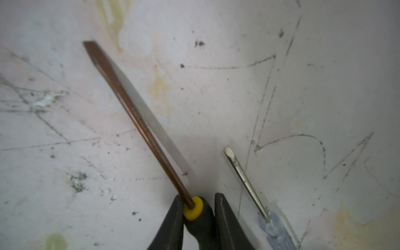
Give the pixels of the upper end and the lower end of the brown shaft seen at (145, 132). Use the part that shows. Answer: (87, 40) and (193, 208)
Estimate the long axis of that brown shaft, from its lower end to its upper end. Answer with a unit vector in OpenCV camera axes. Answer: (-0.44, -0.84, -0.32)
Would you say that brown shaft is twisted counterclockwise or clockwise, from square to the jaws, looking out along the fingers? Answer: counterclockwise
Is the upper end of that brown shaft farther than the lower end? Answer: no
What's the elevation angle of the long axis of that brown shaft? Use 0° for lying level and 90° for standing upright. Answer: 2 degrees
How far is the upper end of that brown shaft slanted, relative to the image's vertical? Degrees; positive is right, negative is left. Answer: -32
